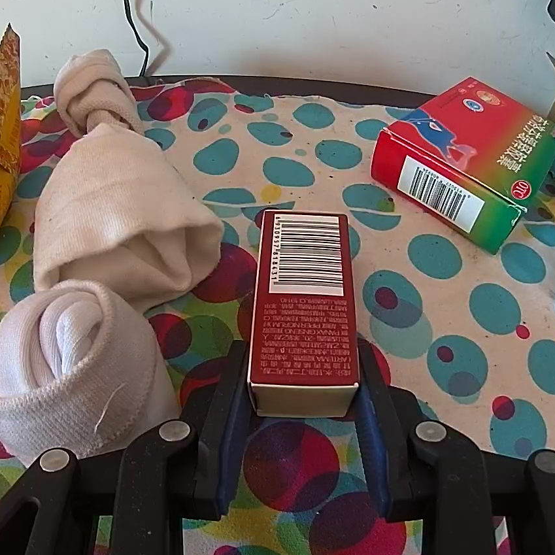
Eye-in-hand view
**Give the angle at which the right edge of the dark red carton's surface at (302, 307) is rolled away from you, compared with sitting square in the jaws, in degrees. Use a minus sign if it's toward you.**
1

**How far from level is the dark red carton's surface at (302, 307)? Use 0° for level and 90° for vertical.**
3°

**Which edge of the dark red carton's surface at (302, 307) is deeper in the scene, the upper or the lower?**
upper

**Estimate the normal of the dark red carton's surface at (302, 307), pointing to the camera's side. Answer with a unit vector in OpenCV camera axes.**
(-0.03, -0.57, -0.82)

